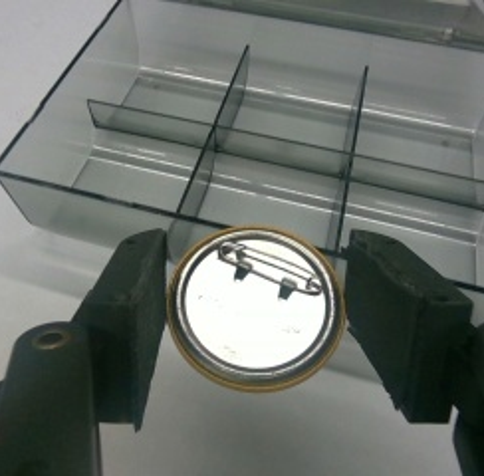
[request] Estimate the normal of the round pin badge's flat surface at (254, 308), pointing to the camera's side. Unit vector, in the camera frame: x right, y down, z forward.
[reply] x=-0.01, y=-0.34, z=-0.94
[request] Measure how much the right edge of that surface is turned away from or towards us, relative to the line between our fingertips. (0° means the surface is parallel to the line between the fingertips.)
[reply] 4° towards.
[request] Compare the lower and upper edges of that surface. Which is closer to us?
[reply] Lower.
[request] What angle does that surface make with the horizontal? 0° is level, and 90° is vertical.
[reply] 12°.
